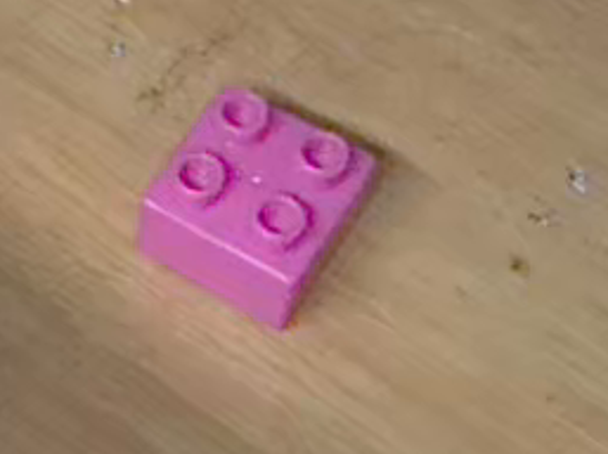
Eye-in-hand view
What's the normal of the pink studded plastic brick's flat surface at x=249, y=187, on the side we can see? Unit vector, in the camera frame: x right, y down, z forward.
x=0.13, y=-0.44, z=-0.89
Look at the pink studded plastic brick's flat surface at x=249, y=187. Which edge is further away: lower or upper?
upper
